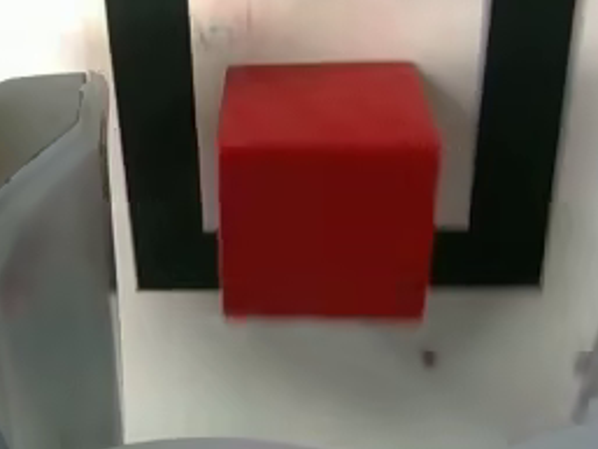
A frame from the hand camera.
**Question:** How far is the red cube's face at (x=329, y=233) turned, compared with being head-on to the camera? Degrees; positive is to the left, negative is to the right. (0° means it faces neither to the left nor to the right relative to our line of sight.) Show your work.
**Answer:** Normal (right, down, forward): (0.03, 0.51, -0.86)
Result: -4

